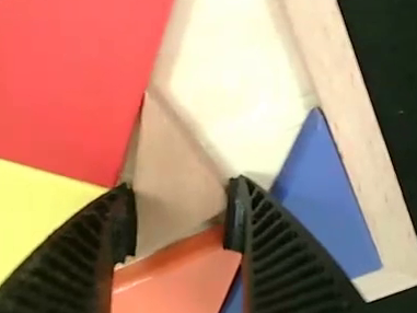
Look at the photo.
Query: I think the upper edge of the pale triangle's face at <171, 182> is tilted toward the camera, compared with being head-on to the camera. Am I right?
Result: yep
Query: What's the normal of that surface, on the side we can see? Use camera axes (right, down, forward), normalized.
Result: (0.05, 0.49, -0.87)
